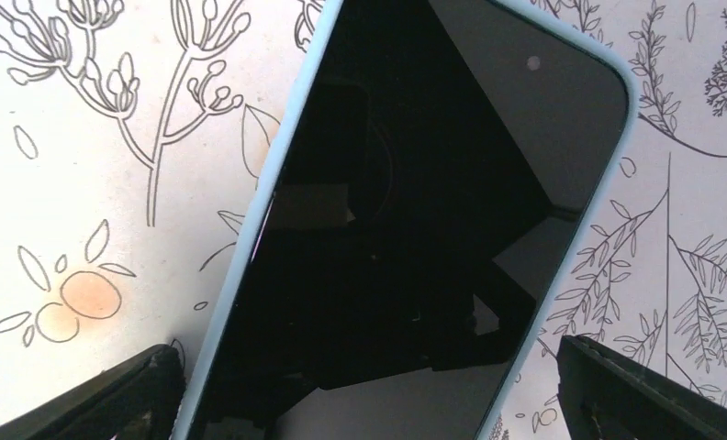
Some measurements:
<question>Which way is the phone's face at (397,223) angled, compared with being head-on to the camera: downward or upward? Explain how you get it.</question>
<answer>Normal (right, down, forward): [0.14, 0.23, -0.96]
Result: down</answer>
